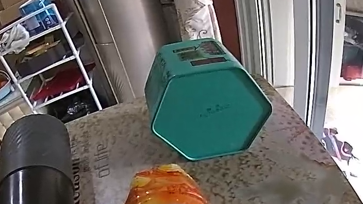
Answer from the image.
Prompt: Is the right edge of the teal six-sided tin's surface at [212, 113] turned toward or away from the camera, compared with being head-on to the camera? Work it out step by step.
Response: Normal (right, down, forward): (0.17, 0.47, -0.87)
Result: Away.

